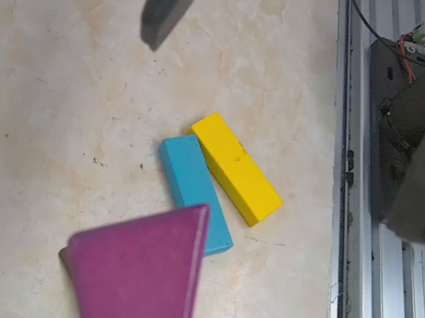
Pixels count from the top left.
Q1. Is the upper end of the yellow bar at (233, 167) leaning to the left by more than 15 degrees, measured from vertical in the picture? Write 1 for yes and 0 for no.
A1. 1

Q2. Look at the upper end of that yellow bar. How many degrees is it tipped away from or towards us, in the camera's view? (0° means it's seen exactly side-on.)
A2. 7 degrees away from us.

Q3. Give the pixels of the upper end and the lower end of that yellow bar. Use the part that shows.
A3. (201, 118) and (265, 217)

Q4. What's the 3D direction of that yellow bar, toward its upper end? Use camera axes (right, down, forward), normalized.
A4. [-0.55, -0.82, 0.16]

